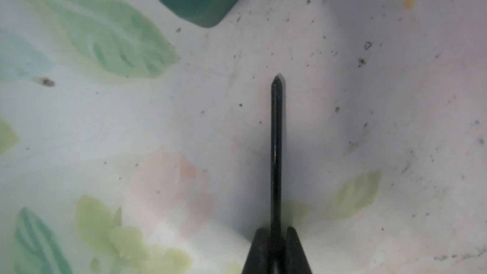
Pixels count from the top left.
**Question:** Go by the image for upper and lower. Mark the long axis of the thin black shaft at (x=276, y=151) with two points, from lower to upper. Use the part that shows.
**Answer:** (x=275, y=237) and (x=277, y=76)

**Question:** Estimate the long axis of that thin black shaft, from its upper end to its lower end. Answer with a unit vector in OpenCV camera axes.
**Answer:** [0.03, 0.95, 0.30]

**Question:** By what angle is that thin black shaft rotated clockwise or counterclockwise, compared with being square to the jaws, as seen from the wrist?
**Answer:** Clockwise by 1 degree.

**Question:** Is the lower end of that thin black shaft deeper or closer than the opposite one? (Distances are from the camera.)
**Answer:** Deeper.

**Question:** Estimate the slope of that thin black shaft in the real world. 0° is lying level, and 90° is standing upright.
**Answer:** 2 degrees.

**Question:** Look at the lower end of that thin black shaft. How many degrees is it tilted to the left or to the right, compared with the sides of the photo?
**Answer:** To the left by 1 degree.

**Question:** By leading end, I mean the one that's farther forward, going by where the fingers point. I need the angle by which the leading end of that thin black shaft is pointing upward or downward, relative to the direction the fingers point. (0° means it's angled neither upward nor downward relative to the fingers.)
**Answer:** Upward by 74 degrees.

